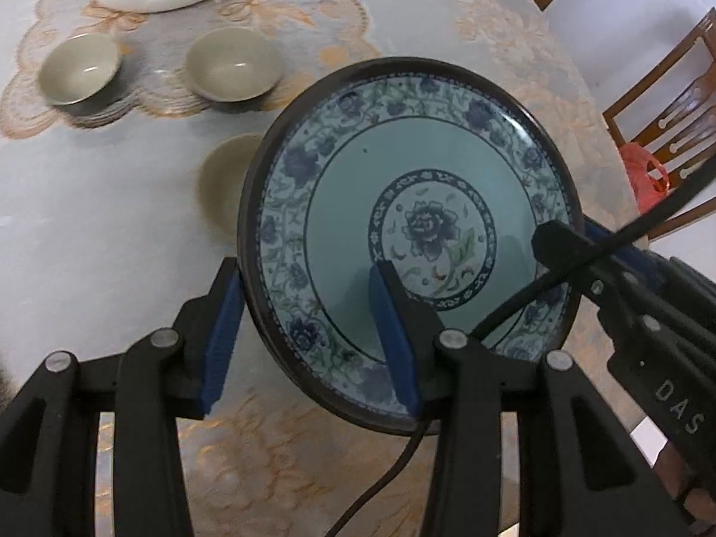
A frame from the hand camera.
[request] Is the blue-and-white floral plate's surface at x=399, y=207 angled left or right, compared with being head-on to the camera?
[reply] right
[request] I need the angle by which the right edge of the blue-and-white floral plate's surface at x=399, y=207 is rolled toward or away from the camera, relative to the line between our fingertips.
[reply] away by 6°
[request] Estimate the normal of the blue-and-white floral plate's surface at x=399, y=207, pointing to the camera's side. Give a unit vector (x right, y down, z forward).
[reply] [0.27, 0.00, -0.96]
